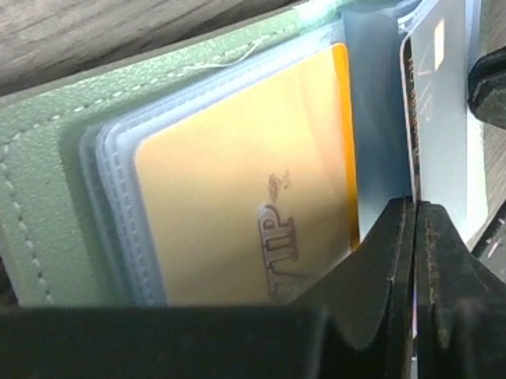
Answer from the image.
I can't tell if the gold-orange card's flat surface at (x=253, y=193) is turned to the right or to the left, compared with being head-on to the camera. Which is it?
right

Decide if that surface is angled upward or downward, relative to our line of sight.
down

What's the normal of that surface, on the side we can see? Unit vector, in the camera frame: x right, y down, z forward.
x=0.72, y=0.20, z=-0.67

